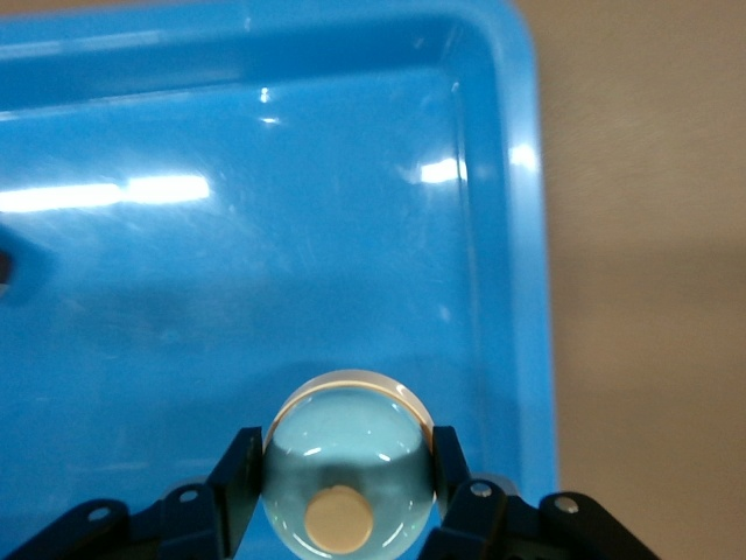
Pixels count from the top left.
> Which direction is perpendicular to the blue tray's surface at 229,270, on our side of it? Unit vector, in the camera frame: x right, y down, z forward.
[-0.03, 0.10, -0.99]
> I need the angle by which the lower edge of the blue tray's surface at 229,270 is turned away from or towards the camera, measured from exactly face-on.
Away from the camera by 5°
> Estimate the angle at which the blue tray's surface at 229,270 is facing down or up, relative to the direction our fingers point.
Up by 1°
